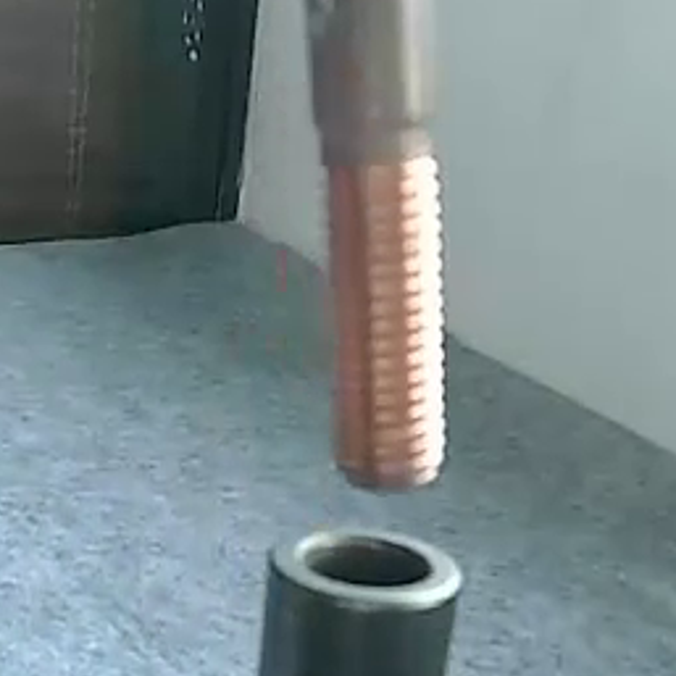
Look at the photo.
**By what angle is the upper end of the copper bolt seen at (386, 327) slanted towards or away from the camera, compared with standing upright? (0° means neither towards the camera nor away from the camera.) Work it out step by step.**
Ends: upper (385, 156); lower (386, 488)
Axis, lower to upper (right, down, forward): (-0.01, -0.99, -0.13)
Up: (0.13, -0.93, -0.34)
Result: Away by 12 degrees

